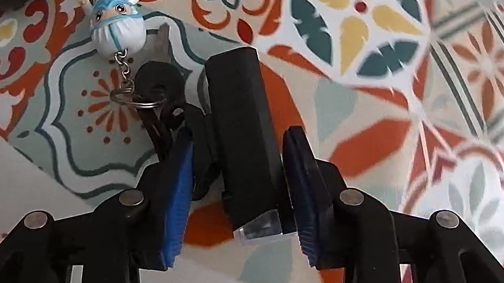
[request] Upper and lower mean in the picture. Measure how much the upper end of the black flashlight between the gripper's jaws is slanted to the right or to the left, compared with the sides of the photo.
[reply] 11° left
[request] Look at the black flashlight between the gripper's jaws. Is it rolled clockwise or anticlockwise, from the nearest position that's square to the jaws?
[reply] anticlockwise
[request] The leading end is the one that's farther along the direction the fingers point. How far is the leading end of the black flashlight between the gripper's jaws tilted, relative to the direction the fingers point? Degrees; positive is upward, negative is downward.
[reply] 45
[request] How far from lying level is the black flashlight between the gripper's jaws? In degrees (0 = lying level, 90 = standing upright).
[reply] 2°
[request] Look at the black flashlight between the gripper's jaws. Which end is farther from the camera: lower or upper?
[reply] upper
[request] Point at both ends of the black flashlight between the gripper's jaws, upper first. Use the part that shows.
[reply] [228, 49] and [265, 239]
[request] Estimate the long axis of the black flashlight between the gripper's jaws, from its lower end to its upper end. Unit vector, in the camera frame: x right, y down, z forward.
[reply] x=-0.19, y=-0.95, z=0.24
